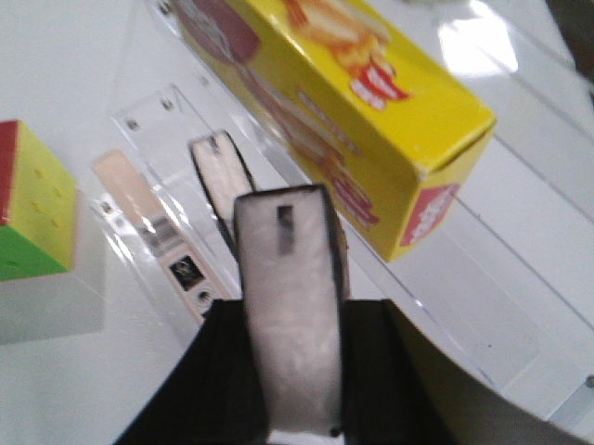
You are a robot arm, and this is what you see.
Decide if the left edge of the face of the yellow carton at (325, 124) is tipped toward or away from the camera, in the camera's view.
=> away
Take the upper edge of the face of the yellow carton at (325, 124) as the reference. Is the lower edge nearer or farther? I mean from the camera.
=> farther
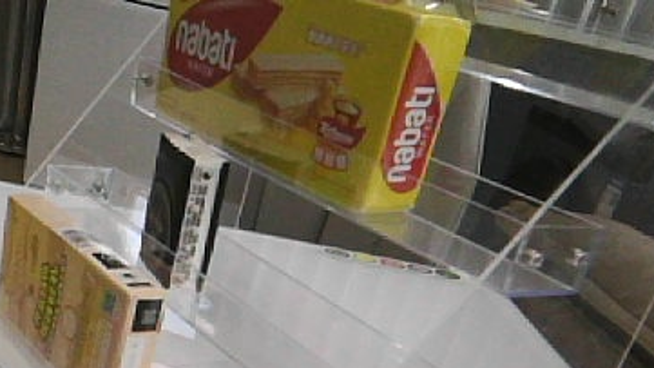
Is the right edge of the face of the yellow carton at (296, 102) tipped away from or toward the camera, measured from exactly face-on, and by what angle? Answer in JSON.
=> {"direction": "toward", "degrees": 48}
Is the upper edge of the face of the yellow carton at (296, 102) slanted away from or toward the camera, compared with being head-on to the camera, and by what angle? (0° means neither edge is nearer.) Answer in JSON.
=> {"direction": "away", "degrees": 4}
